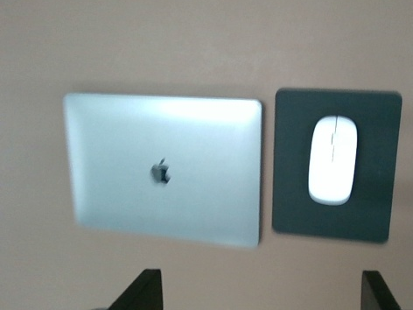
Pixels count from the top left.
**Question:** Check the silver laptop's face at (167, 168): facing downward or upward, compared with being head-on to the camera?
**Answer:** downward

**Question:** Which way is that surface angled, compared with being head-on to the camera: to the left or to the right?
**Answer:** to the left

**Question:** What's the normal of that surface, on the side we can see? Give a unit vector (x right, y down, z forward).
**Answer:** [-0.38, 0.19, -0.90]

